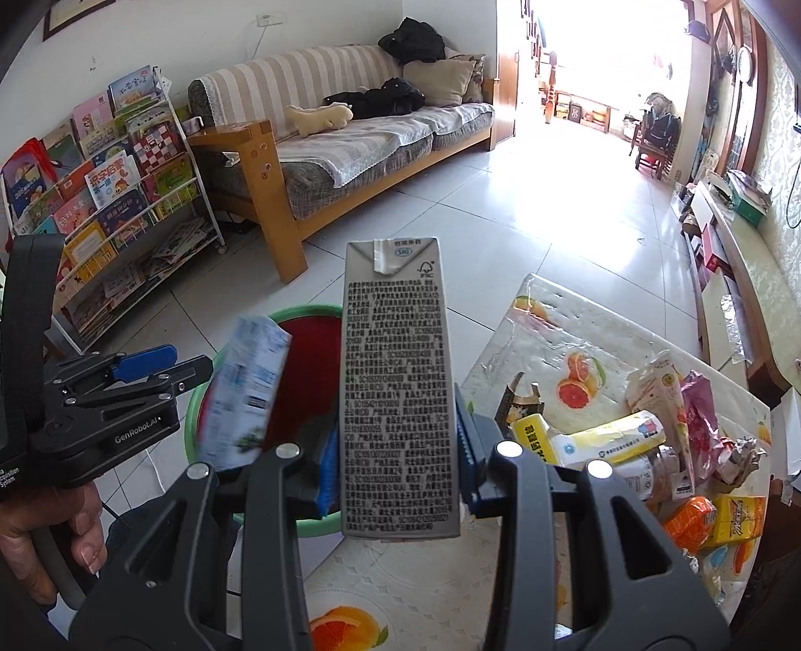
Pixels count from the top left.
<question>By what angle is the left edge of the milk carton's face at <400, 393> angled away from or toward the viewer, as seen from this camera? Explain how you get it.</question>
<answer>Normal (right, down, forward): (-0.05, -0.39, -0.92)
Result: away by 3°</answer>
